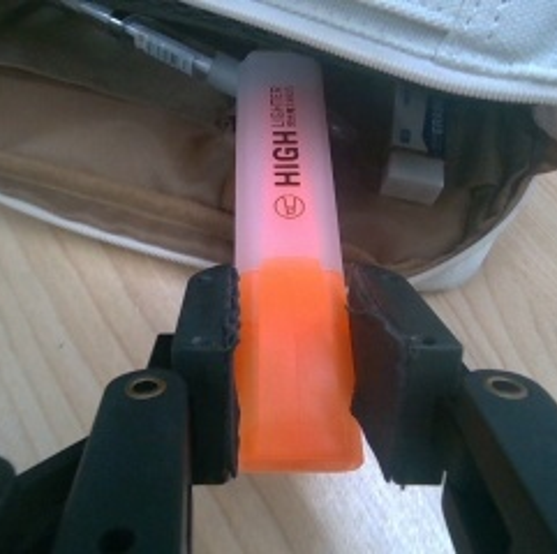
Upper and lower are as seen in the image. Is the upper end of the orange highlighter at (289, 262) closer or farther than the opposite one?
Farther
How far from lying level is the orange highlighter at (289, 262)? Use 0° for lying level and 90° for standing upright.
7°
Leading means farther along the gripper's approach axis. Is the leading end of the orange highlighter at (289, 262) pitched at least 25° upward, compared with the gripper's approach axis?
Yes
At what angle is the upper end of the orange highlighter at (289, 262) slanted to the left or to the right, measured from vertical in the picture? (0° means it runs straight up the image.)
Left by 2°
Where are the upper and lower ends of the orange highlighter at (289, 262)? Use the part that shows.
(282, 49) and (296, 471)
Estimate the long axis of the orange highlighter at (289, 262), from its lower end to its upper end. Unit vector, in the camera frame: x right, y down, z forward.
x=-0.02, y=-0.85, z=0.52
